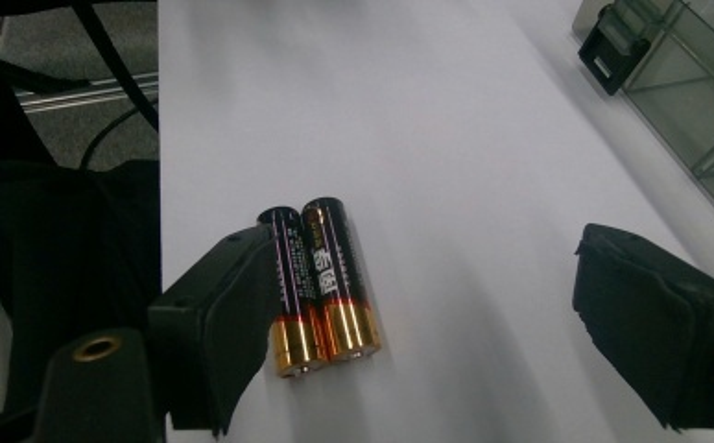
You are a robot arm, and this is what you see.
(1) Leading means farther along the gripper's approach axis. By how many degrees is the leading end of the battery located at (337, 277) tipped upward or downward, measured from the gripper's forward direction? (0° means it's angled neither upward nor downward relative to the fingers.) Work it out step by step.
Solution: Ends: upper (320, 198); lower (356, 358)
Axis, lower to upper (right, down, forward): [-0.22, -0.82, 0.53]
Fingers: [0.08, -0.29, 0.95]
Result: 41° up
